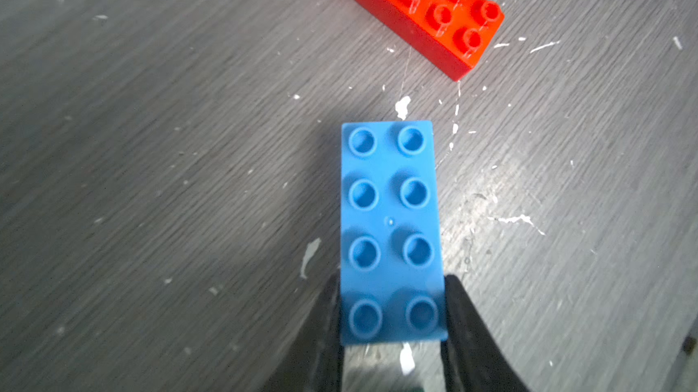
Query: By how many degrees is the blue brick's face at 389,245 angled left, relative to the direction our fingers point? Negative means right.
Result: -5
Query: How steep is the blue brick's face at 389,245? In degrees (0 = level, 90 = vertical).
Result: 10°.
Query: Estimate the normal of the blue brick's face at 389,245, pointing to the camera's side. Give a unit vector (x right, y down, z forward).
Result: x=-0.08, y=-0.06, z=-0.99
